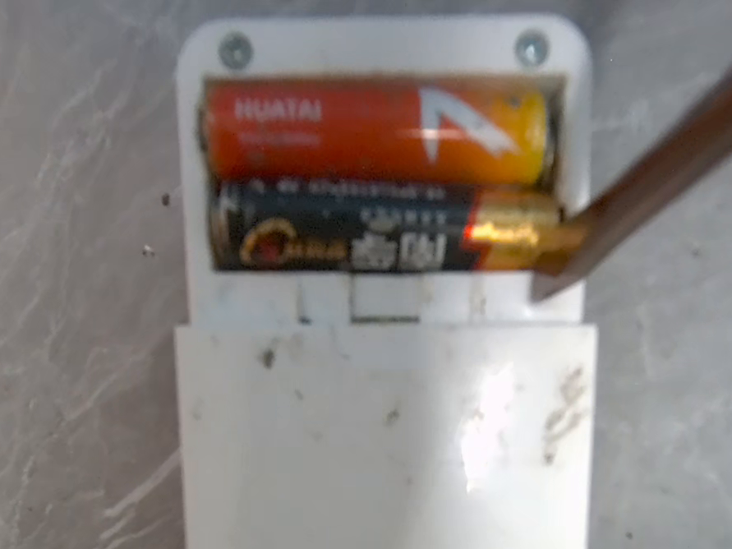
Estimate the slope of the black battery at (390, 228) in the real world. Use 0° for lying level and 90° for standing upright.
23 degrees.
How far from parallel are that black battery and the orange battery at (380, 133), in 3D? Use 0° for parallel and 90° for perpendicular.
1 degree.
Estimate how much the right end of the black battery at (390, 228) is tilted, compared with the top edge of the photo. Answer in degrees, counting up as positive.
-1
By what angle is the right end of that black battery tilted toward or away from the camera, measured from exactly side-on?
2 degrees toward.
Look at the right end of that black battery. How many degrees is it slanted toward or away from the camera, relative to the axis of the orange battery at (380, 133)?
1 degree toward.
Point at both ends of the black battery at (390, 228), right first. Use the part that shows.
(569, 233) and (209, 224)
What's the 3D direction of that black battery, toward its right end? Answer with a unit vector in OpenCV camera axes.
[1.00, 0.01, -0.07]
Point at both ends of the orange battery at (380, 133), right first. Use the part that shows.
(556, 137) and (201, 129)
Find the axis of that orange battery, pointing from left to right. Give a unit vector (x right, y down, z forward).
[1.00, 0.01, -0.05]
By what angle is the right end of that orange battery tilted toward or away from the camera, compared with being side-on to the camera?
2 degrees toward.
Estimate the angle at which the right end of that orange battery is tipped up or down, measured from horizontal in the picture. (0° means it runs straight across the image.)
1 degree down.
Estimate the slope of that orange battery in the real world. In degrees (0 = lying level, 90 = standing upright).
24 degrees.
